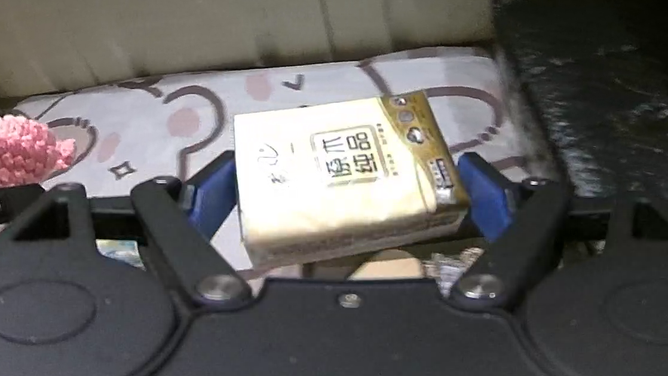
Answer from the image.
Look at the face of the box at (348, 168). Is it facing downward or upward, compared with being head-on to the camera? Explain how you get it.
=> Normal (right, down, forward): [0.01, -0.47, -0.88]
Result: up
